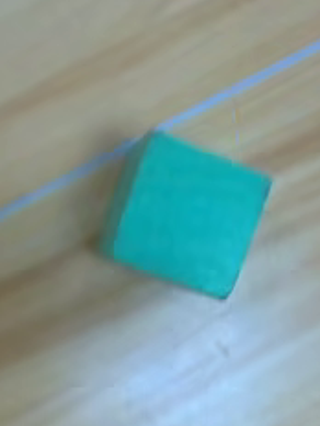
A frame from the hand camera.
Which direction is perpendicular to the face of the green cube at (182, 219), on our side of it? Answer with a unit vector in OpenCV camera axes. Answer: [0.19, -0.04, -0.98]
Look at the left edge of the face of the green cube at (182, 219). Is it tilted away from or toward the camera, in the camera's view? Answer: toward the camera
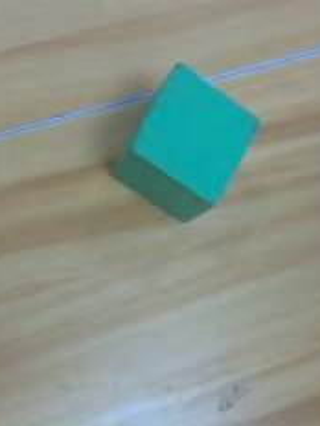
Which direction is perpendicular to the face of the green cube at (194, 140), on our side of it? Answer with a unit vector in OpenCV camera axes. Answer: [0.24, -0.18, -0.95]
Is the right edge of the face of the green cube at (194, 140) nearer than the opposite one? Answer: no
